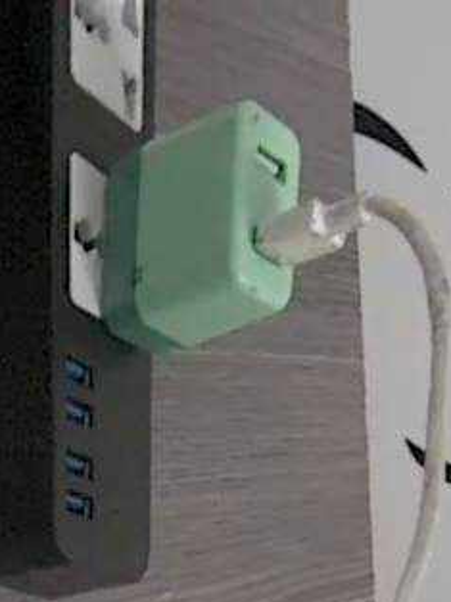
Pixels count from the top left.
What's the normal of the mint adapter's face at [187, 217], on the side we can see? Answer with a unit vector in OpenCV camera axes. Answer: x=-0.35, y=-0.36, z=-0.87
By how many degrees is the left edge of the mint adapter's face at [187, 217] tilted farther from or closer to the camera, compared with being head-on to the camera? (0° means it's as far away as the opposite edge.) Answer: 24° farther
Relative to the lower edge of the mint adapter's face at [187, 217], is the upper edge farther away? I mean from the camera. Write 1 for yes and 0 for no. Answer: 1
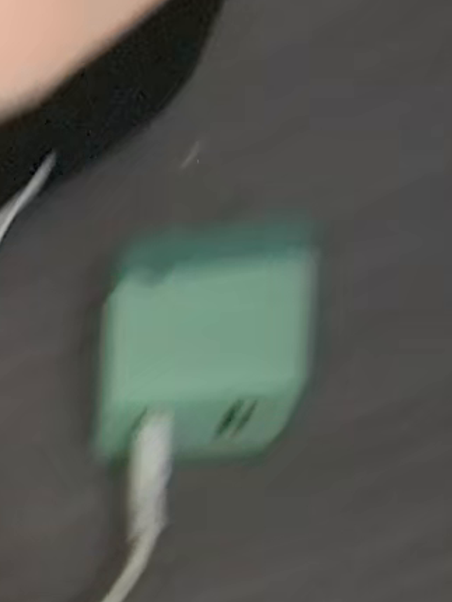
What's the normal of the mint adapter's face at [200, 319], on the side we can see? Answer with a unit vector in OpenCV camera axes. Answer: x=0.11, y=-0.68, z=-0.72
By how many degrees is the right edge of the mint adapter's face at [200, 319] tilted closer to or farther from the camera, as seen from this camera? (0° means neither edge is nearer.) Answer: 8° farther
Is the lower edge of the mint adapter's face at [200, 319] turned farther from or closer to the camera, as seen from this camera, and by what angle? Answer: 43° closer
